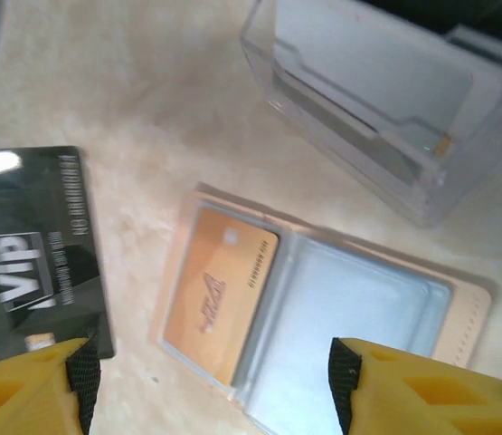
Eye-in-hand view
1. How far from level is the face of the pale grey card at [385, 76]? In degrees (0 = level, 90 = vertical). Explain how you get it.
Normal (right, down, forward): (-0.79, 0.46, -0.41)
Up: (-0.53, -0.10, -0.84)
Result: 44 deg
